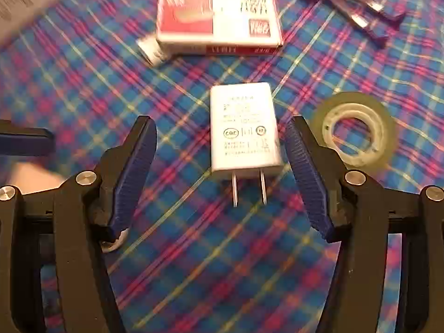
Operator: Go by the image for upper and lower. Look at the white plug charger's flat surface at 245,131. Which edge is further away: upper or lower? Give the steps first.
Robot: Normal (right, down, forward): (-0.06, -0.28, -0.96)
Result: Upper.
